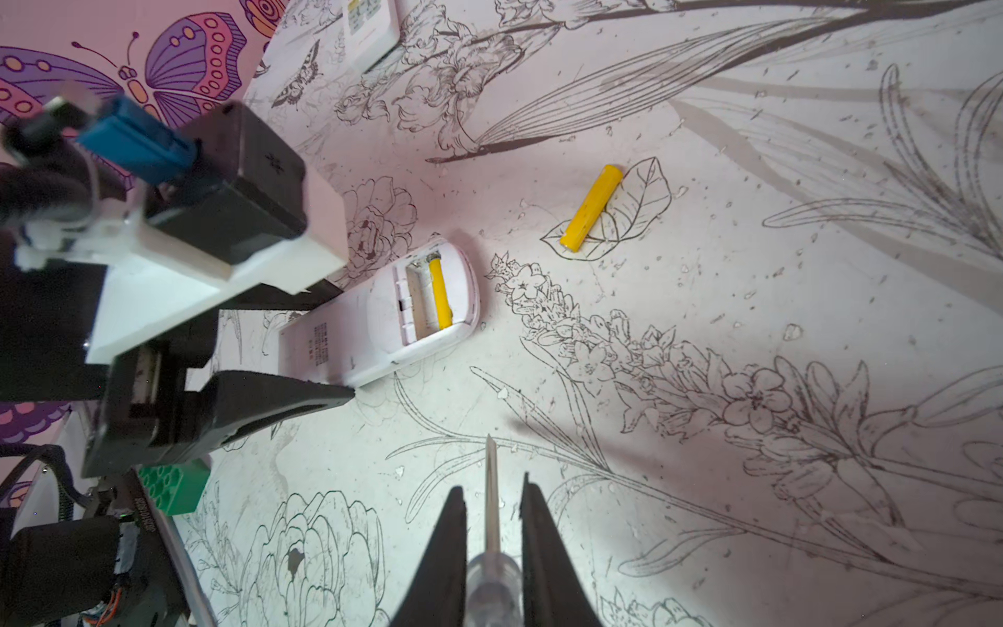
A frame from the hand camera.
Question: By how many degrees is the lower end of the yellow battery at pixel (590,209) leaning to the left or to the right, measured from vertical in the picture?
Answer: Left by 31 degrees.

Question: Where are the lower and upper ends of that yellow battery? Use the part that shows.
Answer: (567,247) and (616,167)

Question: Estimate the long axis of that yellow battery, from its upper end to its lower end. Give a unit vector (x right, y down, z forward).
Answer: x=-0.55, y=0.84, z=0.03

